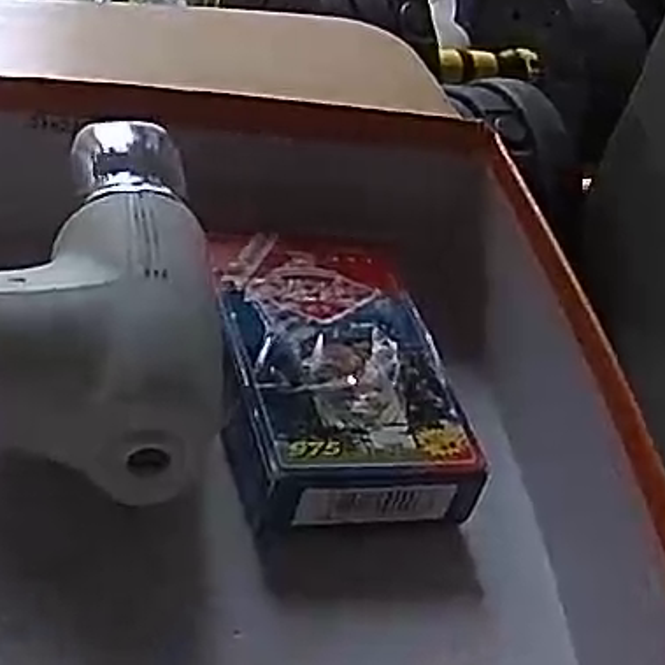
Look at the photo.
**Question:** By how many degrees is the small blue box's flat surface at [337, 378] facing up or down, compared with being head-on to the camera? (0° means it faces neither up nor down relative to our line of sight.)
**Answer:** Up by 48°

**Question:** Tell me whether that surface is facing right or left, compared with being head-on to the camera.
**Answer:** Right

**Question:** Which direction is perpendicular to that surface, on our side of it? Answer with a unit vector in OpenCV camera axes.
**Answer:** (0.27, -0.74, -0.61)

